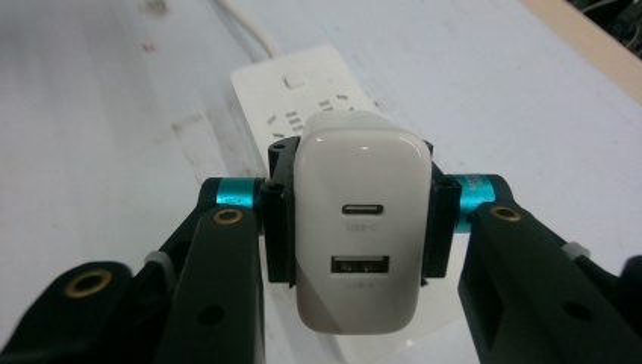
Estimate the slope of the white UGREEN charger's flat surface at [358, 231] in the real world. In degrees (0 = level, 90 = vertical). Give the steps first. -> Normal (right, down, forward): (-0.02, 0.25, -0.97)
Up: (0.04, -0.43, -0.90)
Result: 40°
